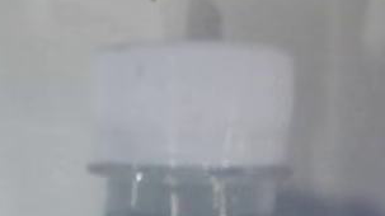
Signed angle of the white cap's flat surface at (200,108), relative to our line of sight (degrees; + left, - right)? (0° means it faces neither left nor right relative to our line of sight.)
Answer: 3
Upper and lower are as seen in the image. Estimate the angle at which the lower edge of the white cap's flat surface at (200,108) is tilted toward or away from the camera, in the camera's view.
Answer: Toward by 1°
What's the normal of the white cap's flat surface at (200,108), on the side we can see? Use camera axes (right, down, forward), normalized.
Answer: (-0.07, -0.02, -1.00)
